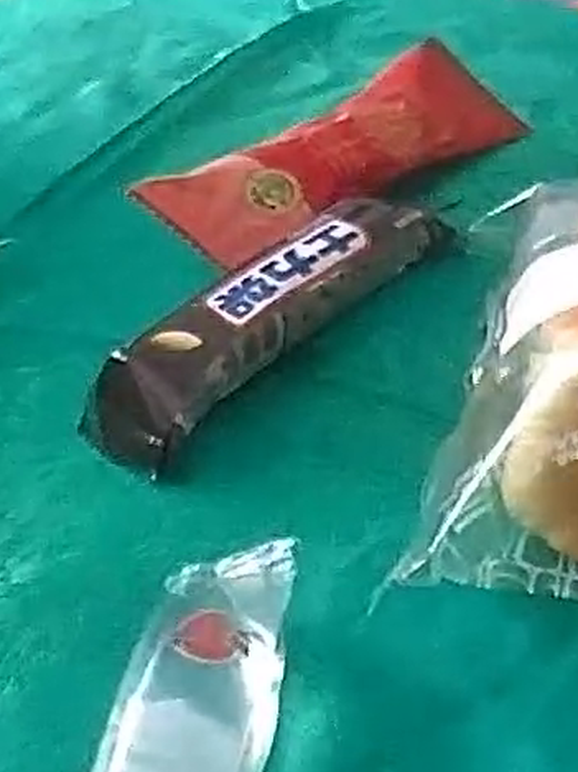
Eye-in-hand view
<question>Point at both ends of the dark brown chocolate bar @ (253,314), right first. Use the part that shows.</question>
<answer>(424,200) and (93,442)</answer>
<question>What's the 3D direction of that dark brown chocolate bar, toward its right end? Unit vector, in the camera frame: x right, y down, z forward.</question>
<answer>x=0.60, y=-0.53, z=0.60</answer>
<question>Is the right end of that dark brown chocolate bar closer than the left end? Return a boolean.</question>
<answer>False</answer>
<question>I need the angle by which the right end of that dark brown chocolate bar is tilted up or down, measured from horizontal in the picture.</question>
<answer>36° up.</answer>
